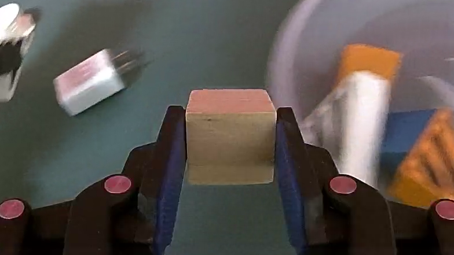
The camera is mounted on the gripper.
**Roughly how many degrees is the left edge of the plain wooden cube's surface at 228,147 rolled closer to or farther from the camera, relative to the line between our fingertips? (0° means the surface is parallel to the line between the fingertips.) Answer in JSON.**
{"direction": "none", "degrees": 0}

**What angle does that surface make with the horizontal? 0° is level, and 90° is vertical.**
59°

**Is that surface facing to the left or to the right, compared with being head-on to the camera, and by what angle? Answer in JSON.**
{"direction": "none", "degrees": 0}

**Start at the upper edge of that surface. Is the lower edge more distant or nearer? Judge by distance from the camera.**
more distant

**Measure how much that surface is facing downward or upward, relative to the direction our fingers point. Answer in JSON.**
{"direction": "up", "degrees": 5}

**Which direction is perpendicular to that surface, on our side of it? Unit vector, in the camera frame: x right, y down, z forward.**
(-0.01, 0.45, -0.89)

